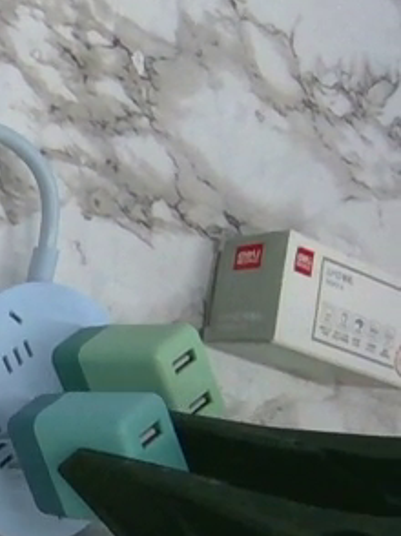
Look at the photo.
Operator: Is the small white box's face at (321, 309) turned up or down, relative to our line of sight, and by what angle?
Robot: up by 5 degrees
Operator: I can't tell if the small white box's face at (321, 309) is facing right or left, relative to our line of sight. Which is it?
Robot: right
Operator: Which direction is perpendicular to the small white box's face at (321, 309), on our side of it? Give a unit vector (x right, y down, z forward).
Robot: x=0.82, y=-0.08, z=-0.57
